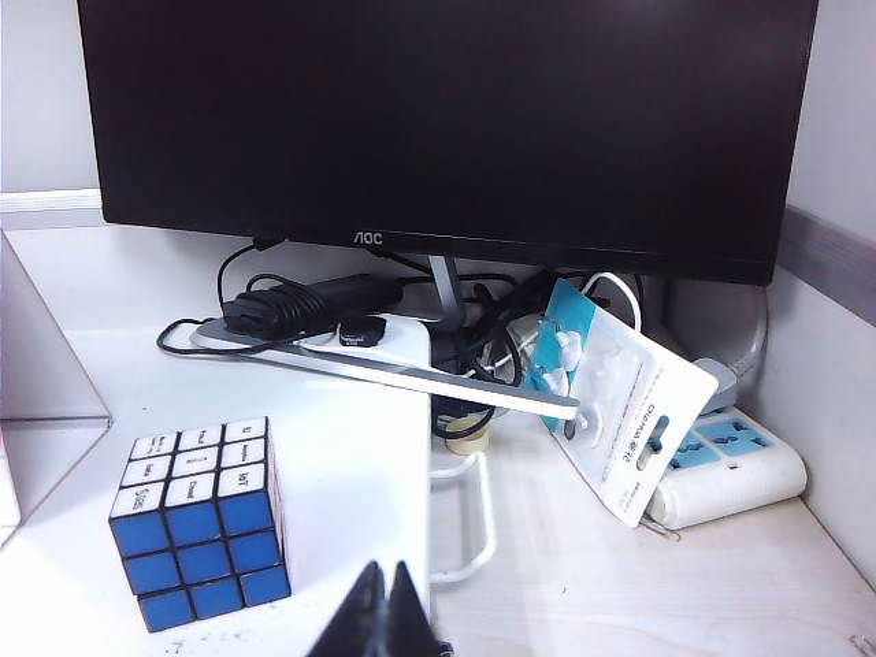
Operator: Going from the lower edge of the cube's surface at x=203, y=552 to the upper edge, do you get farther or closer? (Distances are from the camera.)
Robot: Closer.
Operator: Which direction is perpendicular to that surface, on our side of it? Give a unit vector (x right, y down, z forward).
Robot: x=0.26, y=0.34, z=-0.90
